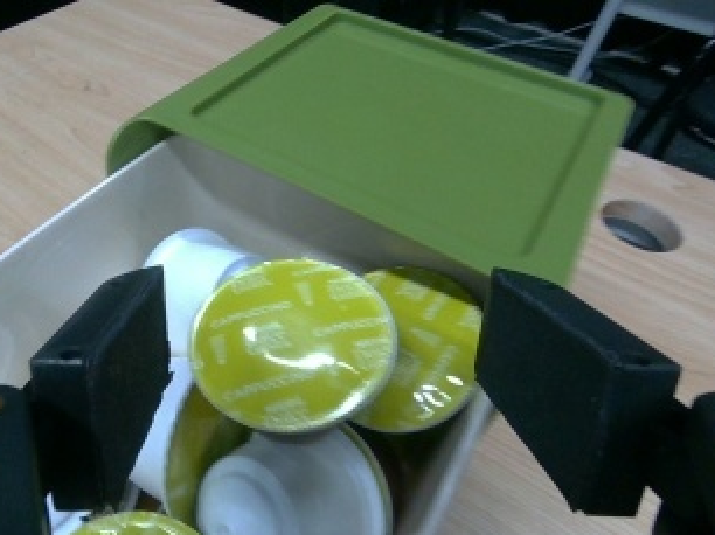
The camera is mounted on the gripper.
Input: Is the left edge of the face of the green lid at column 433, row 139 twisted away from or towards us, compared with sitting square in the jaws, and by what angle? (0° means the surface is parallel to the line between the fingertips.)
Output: Towards by 1 deg
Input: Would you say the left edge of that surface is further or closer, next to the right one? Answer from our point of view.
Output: Closer
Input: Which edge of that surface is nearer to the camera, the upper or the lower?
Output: Lower
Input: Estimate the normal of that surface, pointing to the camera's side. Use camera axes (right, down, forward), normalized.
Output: (0.15, -0.67, -0.72)
